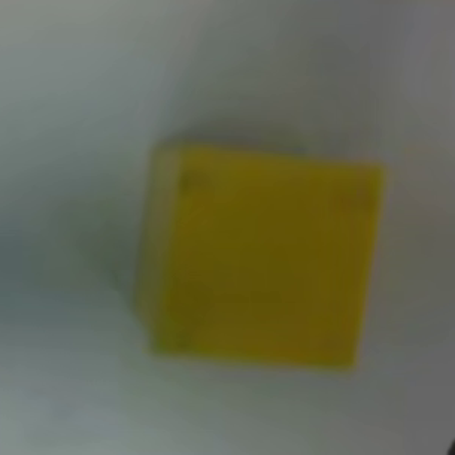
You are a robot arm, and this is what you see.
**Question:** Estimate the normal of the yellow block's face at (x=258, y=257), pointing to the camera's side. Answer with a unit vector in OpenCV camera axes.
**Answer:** (0.19, 0.06, -0.98)

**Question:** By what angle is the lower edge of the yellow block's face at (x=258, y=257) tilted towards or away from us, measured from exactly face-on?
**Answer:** Away by 5 degrees

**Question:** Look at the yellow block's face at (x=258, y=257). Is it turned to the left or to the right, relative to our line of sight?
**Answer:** Right

